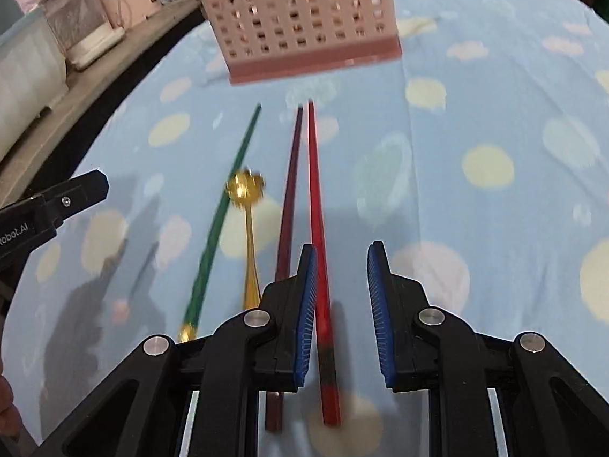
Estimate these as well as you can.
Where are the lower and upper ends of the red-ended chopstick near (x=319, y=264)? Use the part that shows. (x=333, y=426) and (x=310, y=100)
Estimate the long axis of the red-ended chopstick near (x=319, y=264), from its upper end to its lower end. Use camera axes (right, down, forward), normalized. x=0.02, y=0.82, z=-0.57
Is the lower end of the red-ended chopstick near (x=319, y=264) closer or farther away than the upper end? closer
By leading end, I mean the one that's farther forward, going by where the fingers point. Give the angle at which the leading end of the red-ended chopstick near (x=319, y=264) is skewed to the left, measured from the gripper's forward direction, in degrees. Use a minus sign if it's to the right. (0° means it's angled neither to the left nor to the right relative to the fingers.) 6
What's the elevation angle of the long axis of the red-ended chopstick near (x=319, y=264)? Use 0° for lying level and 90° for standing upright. 1°
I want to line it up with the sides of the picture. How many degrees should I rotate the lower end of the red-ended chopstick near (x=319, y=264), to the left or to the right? turn it 4° to the left
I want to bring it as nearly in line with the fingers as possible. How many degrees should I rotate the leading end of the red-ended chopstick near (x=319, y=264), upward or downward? turn it 31° downward
